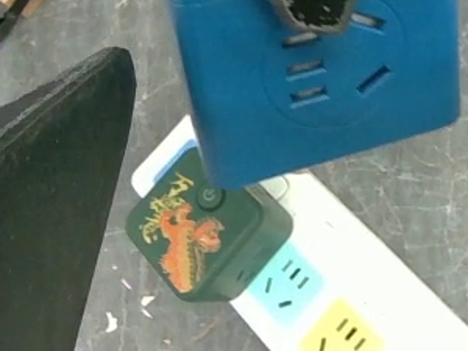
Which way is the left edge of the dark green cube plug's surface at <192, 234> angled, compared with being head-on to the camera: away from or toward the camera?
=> Away from the camera
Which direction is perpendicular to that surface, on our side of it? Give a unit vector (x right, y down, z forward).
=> [-0.35, -0.16, -0.92]
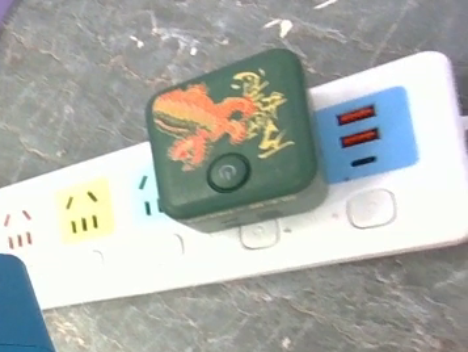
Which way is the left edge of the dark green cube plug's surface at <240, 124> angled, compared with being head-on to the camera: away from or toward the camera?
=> Away from the camera
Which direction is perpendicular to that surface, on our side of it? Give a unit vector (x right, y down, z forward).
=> [-0.19, -0.20, -0.96]
